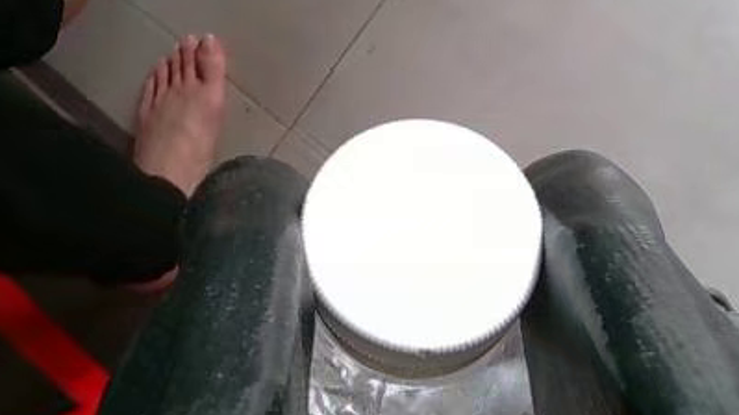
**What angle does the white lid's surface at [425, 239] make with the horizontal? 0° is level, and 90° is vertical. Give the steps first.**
Normal (right, down, forward): (-0.04, -0.44, -0.90)
Up: (-0.23, 0.02, -0.97)
Result: 29 degrees

